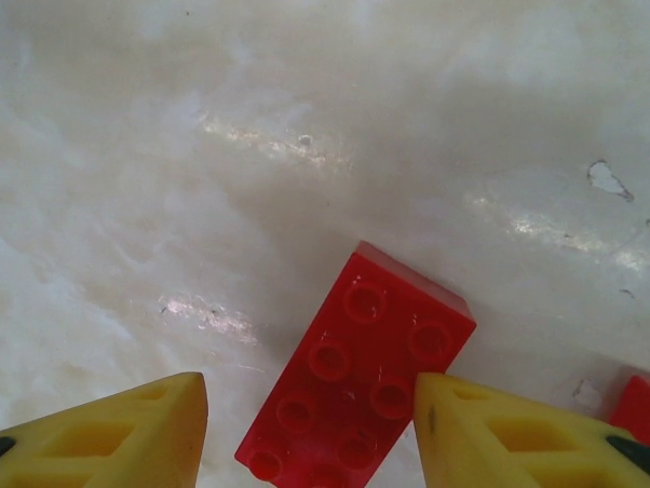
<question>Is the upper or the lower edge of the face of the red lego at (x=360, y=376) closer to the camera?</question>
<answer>the upper edge</answer>
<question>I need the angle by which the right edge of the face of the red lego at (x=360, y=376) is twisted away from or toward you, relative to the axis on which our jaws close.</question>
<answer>toward me by 11 degrees</answer>
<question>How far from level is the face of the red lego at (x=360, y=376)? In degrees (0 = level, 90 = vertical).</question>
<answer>2 degrees</answer>
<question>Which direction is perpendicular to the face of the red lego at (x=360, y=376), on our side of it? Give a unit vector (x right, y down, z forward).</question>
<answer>[-0.14, 0.17, -0.98]</answer>
